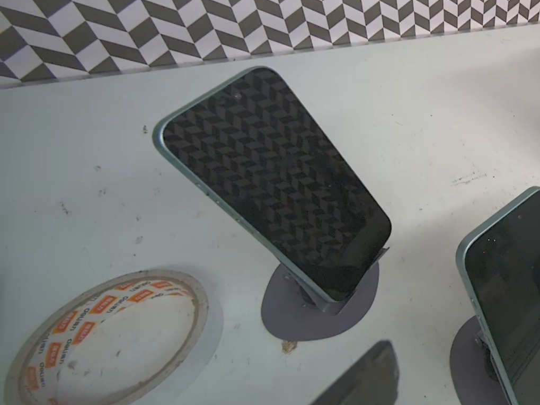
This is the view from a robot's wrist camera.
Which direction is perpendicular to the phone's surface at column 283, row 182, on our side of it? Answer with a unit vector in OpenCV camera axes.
(0.52, 0.00, -0.85)
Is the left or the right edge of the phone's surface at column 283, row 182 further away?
right
